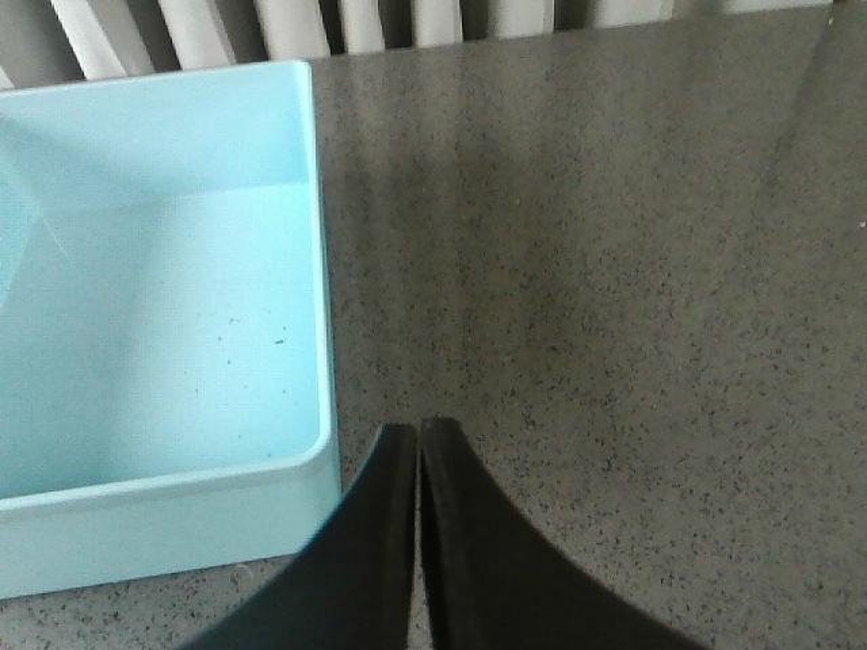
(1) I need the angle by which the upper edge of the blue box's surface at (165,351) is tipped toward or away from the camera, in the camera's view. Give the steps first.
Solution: Normal (right, down, forward): x=-0.05, y=-0.64, z=-0.77
Result: Away from the camera by 40°
